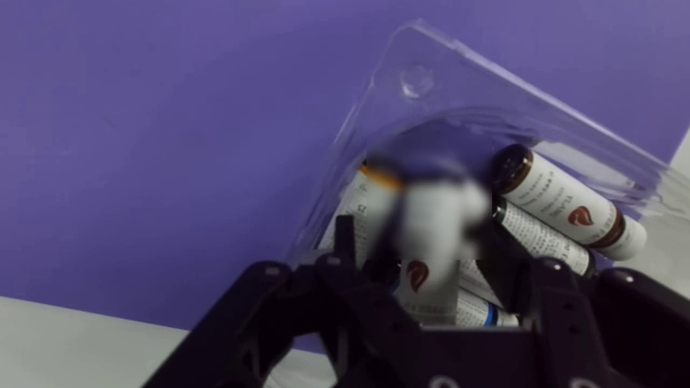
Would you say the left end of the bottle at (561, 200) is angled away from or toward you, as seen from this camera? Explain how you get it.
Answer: Ends: left (494, 156); right (639, 252)
Axis, right to left (right, down, forward): x=-0.85, y=-0.53, z=-0.09
Result: Toward
